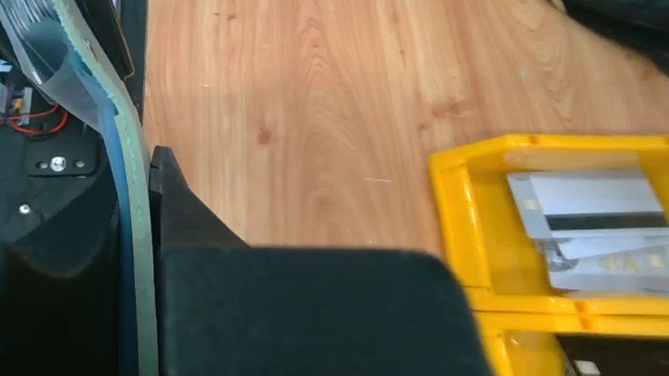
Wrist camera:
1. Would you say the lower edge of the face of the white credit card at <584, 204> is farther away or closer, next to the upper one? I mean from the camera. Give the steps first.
Normal (right, down, forward): [0.18, -0.32, -0.93]
Result: Closer
